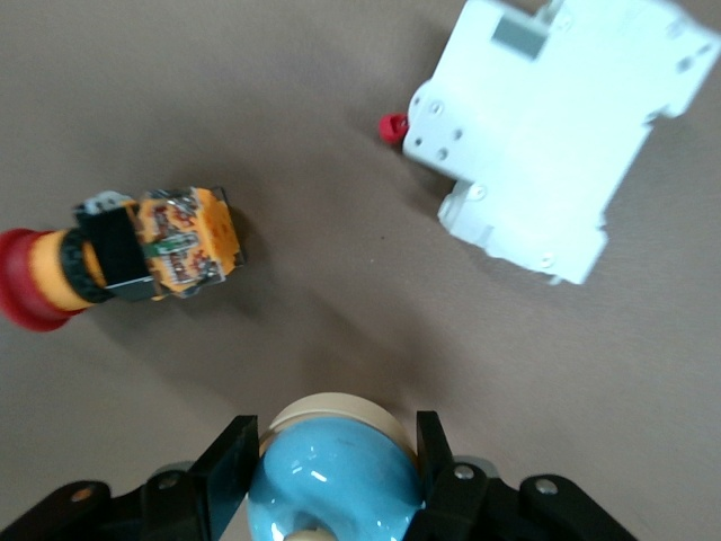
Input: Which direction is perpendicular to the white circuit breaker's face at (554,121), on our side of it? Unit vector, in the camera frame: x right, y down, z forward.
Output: x=-0.08, y=0.22, z=-0.97
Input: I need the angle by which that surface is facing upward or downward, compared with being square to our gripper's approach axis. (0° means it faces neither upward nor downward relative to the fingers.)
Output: 6 degrees downward
